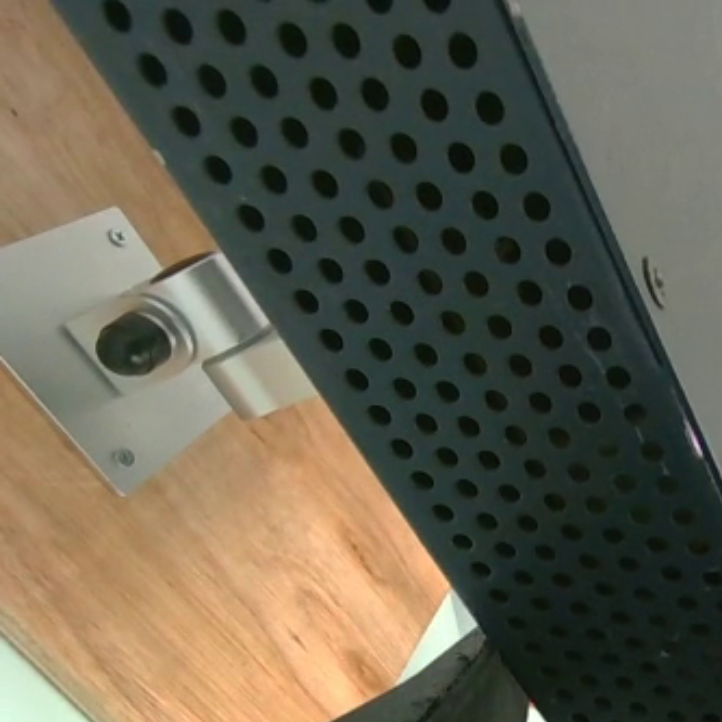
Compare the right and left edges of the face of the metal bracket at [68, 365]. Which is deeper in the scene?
The right edge.
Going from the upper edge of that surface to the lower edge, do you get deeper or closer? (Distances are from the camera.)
Closer.
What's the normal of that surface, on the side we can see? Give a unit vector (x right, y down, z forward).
[0.76, -0.32, -0.57]
